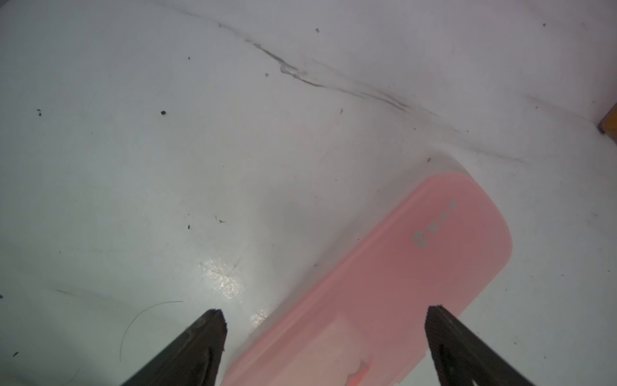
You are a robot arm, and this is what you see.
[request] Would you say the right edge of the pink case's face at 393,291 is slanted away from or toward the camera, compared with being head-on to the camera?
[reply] away
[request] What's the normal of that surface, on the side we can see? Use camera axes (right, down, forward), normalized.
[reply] (0.09, -0.01, -1.00)
